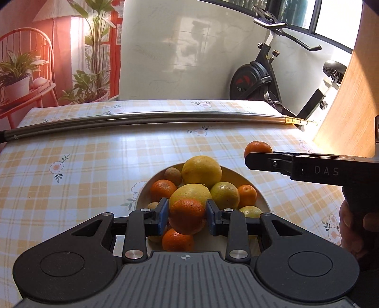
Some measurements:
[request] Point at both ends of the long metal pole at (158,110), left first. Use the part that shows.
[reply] (3,129) and (316,120)
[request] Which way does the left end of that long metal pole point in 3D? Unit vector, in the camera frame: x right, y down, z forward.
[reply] [-0.95, 0.07, -0.32]
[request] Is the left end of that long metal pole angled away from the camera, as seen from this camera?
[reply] no
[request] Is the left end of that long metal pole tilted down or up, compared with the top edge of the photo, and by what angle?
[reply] down by 2°
